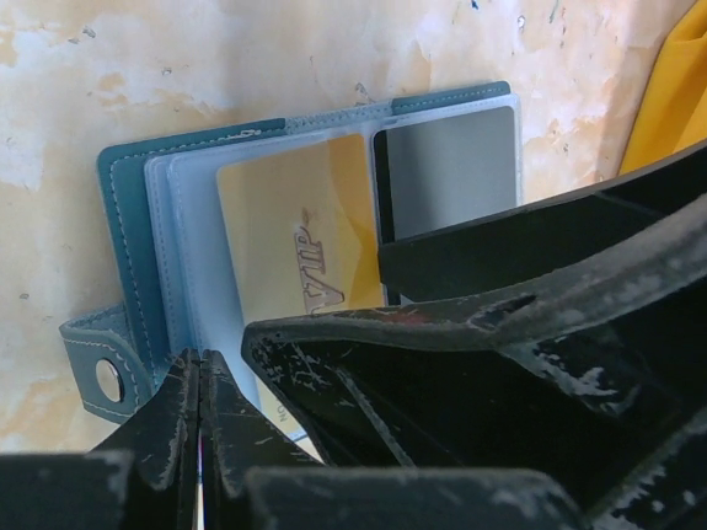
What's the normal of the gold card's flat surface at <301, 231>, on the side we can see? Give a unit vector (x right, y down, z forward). x=0.67, y=0.09, z=-0.74
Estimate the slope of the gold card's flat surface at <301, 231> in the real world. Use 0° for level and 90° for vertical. 2°.
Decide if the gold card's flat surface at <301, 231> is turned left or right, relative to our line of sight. Right.
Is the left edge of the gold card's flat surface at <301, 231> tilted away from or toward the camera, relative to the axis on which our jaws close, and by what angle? 26° toward.
